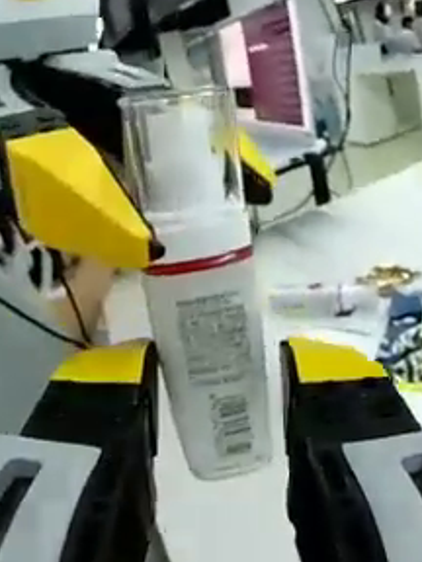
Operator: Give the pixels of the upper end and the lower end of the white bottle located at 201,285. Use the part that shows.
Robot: 177,90 and 229,476
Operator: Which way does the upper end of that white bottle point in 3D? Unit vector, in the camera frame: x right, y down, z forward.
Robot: x=-0.11, y=-0.93, z=-0.35
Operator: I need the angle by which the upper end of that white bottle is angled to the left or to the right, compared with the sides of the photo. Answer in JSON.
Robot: {"direction": "left", "degrees": 8}
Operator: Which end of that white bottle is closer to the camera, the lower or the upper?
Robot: upper
